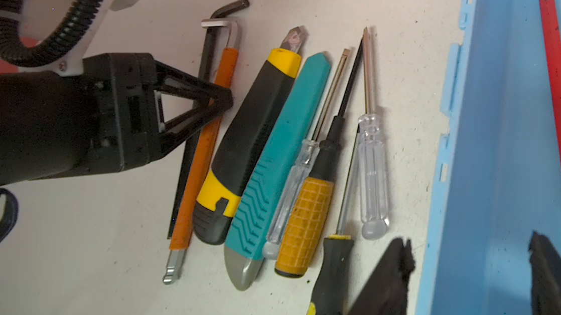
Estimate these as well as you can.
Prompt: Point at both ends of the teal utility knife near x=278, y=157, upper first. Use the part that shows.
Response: x=322, y=53 and x=223, y=287

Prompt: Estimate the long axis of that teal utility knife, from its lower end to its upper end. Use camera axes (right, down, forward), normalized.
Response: [0.34, -0.94, -0.03]

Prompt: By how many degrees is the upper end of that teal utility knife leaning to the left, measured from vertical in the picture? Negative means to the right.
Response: -23

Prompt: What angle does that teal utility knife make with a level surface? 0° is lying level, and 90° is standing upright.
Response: 3 degrees.

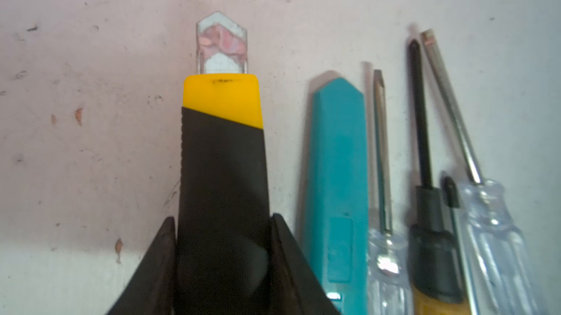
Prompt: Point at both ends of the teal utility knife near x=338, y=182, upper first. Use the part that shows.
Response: x=339, y=78 and x=336, y=312

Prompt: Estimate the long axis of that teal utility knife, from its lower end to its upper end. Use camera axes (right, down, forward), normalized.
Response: [0.06, -0.99, -0.11]

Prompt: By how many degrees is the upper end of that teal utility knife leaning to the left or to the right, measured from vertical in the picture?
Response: 1 degree right.

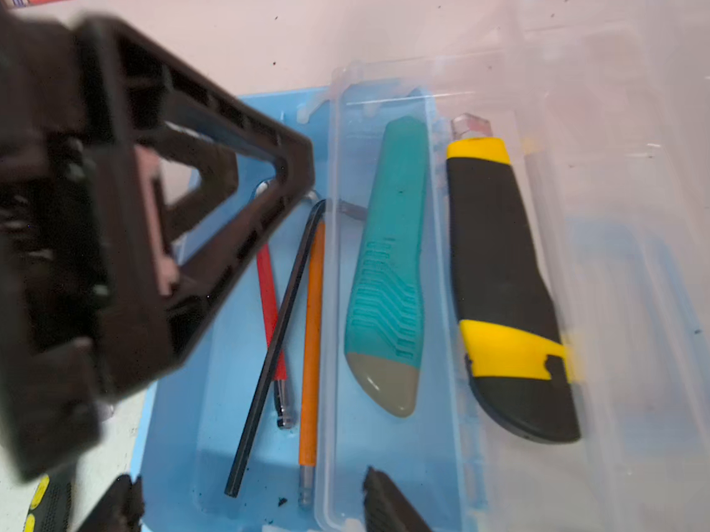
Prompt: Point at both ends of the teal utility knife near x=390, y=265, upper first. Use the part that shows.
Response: x=405, y=116 and x=376, y=412

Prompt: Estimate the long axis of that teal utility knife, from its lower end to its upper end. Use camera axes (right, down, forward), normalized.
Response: [0.13, -0.87, 0.48]

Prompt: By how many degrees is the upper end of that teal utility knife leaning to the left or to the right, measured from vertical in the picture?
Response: 6 degrees right.

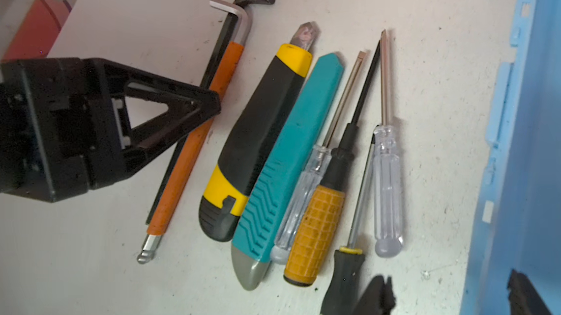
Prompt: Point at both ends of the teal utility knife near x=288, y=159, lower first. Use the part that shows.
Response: x=232, y=287 and x=334, y=54

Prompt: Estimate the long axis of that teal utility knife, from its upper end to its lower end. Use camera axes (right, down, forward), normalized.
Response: [-0.37, 0.93, 0.04]

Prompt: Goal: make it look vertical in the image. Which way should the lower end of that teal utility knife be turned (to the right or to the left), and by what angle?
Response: Turn it 24 degrees right.

